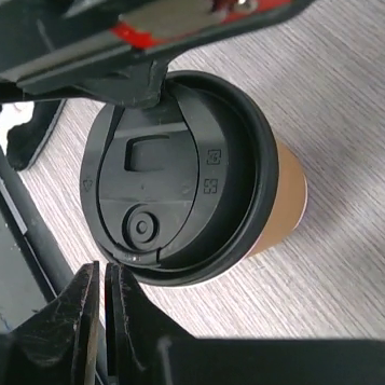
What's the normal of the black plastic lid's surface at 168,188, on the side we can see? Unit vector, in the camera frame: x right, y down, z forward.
(-0.50, -0.11, -0.86)
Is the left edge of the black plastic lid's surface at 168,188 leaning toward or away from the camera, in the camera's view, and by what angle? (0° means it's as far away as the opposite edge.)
away by 33°
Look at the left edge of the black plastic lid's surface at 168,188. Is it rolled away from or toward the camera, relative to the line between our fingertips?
away
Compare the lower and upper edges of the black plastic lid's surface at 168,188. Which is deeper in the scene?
upper
